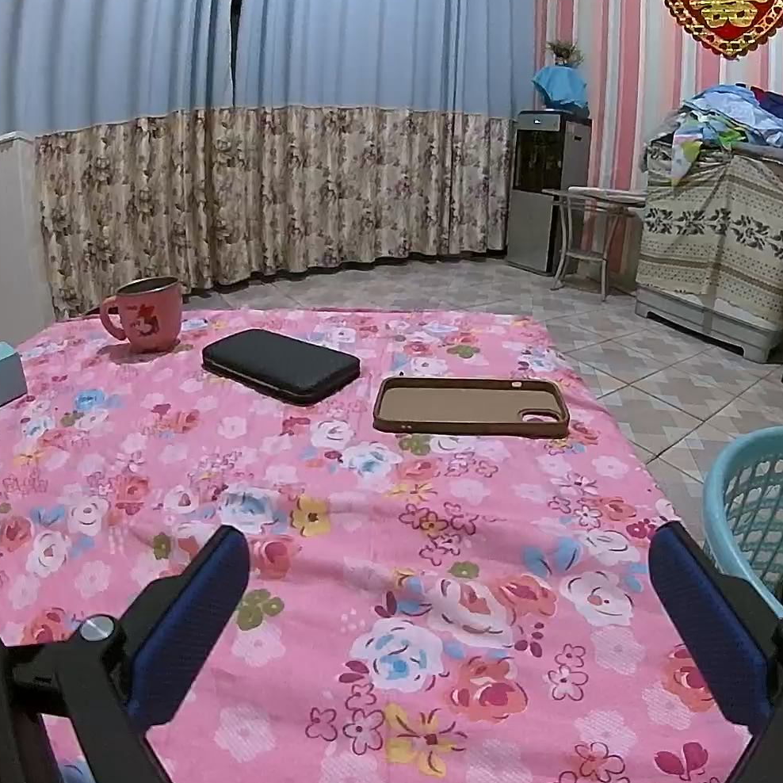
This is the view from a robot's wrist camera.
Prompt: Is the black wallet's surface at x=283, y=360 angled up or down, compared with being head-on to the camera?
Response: Up

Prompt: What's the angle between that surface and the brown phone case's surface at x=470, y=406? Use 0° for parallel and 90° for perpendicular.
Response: 1°

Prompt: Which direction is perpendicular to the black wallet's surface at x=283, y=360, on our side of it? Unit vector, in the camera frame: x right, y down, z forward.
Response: [-0.01, -0.88, -0.48]

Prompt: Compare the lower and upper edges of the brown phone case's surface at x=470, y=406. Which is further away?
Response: The upper edge

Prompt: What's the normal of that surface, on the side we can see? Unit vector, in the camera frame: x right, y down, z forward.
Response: [-0.02, -0.89, -0.46]

